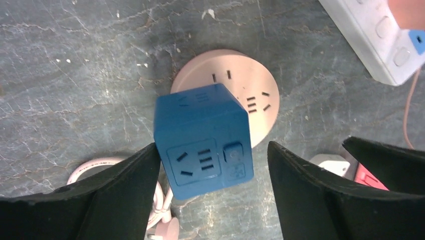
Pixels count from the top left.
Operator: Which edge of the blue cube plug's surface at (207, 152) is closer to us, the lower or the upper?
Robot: the upper edge
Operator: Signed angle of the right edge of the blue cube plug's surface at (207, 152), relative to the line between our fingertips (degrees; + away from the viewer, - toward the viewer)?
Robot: 13
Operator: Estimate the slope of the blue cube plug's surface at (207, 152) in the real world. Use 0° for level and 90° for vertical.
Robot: 1°
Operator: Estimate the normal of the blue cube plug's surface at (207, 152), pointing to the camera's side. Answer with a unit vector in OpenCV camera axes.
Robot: (0.21, 0.41, -0.89)
